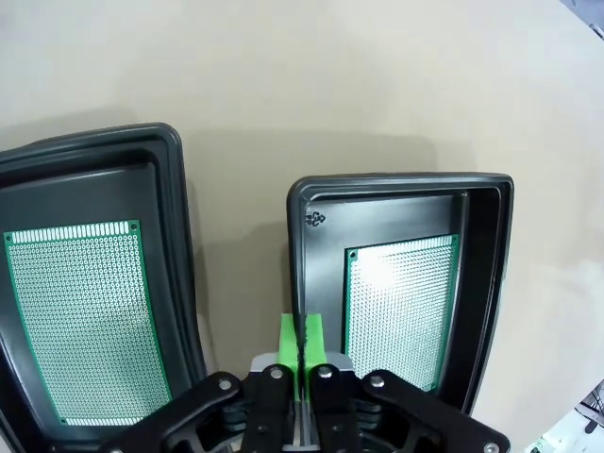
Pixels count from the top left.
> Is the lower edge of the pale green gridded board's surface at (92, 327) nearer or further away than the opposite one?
further away
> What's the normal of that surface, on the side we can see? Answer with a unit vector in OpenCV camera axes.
[0.32, 0.15, -0.94]
